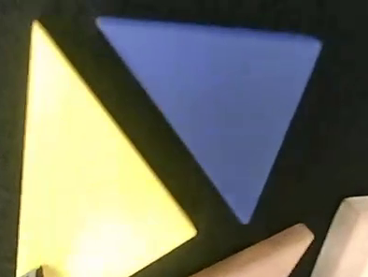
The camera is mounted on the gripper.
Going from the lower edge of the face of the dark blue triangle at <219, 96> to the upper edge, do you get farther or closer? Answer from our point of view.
Closer
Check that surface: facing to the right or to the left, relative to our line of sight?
To the right
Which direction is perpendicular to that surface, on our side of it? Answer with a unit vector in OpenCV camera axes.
x=0.26, y=0.40, z=-0.88
